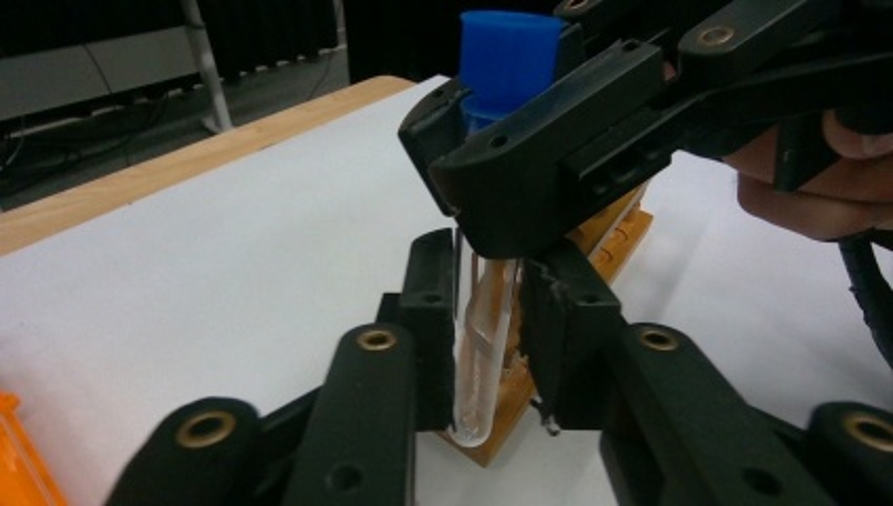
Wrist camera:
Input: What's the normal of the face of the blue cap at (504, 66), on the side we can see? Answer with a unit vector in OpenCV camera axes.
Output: x=-0.20, y=0.63, z=-0.76
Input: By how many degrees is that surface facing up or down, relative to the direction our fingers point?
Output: 22 degrees down.
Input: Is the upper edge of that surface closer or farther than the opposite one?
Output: Closer.
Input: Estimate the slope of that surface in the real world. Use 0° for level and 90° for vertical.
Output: 90 degrees.
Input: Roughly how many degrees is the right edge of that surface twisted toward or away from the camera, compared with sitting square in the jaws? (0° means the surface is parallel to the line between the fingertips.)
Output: 11 degrees toward.
